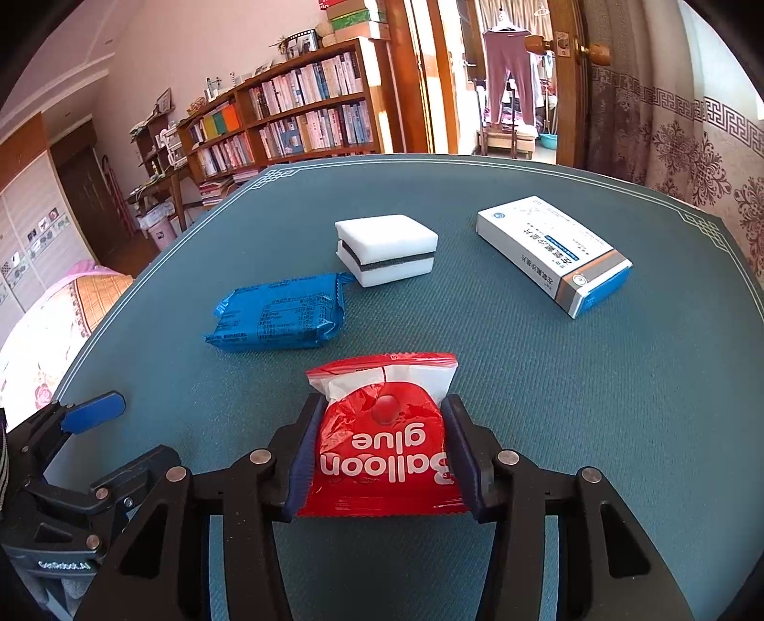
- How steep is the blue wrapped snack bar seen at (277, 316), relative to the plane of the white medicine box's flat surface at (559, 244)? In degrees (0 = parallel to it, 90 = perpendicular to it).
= 1 degree
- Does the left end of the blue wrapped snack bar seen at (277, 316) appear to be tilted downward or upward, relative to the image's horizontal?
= Downward
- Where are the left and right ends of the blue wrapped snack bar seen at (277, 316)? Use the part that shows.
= (203, 334) and (352, 300)
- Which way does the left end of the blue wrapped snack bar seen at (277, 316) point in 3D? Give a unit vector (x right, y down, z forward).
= [-0.98, 0.19, 0.06]
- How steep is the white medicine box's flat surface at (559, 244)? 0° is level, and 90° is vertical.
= 1 degree
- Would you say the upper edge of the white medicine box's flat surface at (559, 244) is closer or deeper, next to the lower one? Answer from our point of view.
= Deeper
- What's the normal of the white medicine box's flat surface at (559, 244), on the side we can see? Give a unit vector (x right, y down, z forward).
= [-0.19, -0.67, -0.72]
